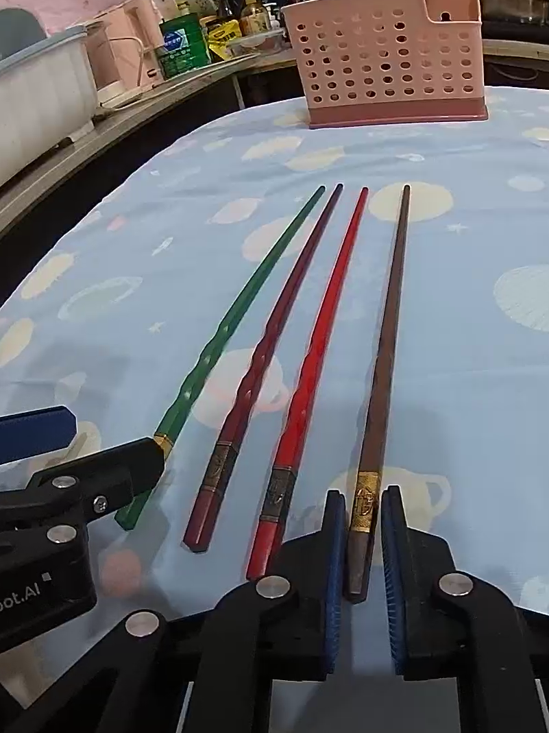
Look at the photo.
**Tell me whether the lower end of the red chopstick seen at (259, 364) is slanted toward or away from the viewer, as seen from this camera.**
Toward.

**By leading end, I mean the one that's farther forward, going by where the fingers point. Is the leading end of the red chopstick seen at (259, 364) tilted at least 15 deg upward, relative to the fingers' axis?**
Yes.

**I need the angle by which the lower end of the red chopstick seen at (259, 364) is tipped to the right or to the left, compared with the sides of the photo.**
Left by 22 deg.

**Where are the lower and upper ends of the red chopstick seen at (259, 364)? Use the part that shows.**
(192, 550) and (341, 184)

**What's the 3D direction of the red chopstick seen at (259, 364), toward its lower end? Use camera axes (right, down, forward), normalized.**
x=-0.29, y=0.76, z=-0.58

